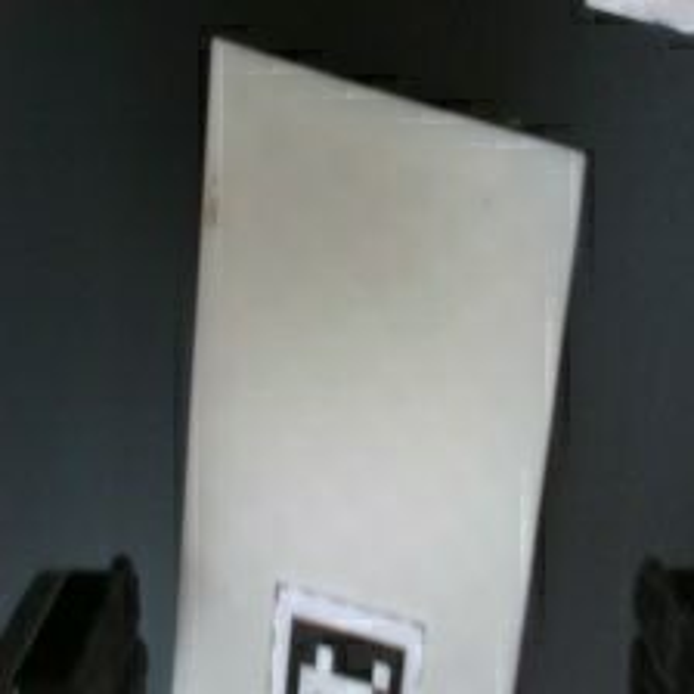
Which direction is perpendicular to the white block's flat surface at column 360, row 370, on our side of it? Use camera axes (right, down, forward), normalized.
x=-0.03, y=0.17, z=-0.99
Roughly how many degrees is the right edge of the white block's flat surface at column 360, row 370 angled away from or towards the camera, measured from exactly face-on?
0°
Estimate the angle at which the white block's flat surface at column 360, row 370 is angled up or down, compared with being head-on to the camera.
down by 11°
